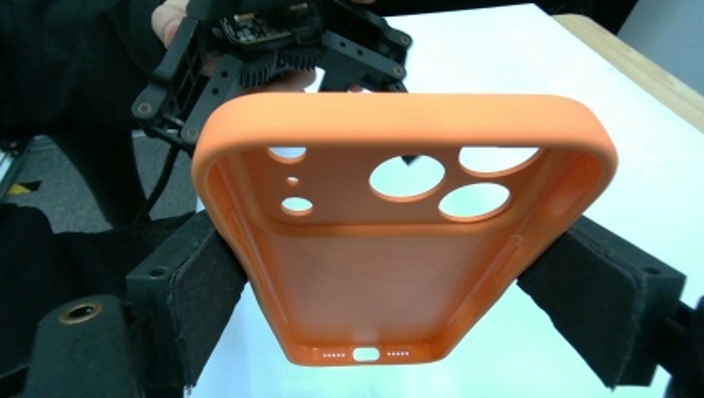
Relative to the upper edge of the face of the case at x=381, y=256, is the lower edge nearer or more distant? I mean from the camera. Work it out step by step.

Normal (right, down, forward): (0.01, 0.77, -0.64)
Result: More distant

